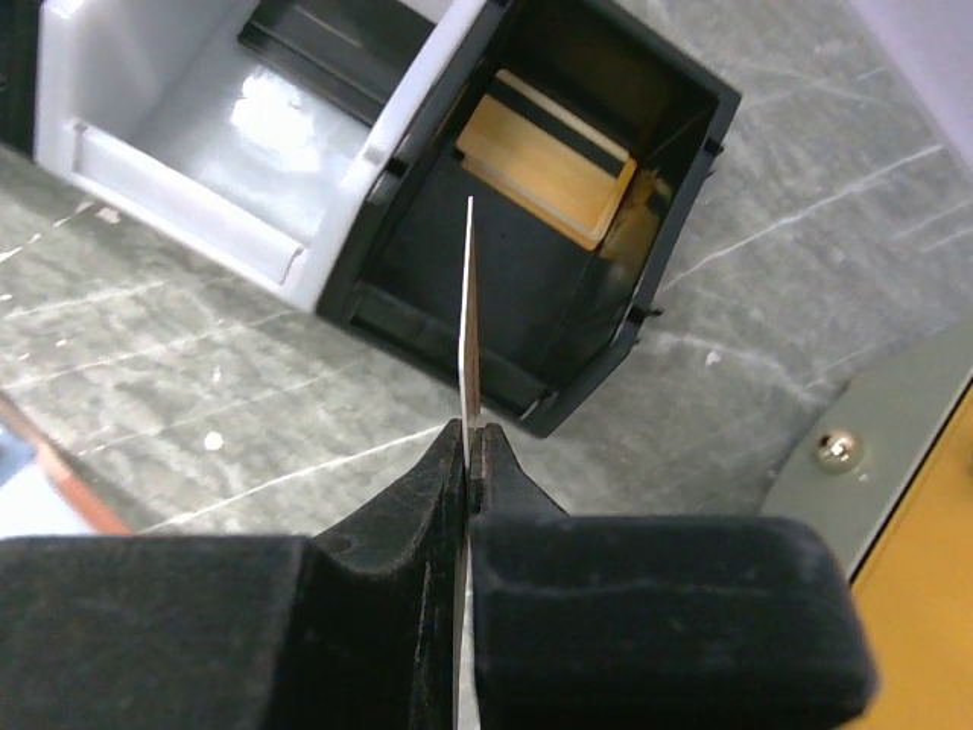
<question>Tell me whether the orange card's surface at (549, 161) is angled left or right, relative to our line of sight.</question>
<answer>right</answer>
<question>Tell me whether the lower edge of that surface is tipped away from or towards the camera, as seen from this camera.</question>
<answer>towards</answer>
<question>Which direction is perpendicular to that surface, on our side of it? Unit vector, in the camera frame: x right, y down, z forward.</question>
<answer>[0.25, -0.08, -0.97]</answer>
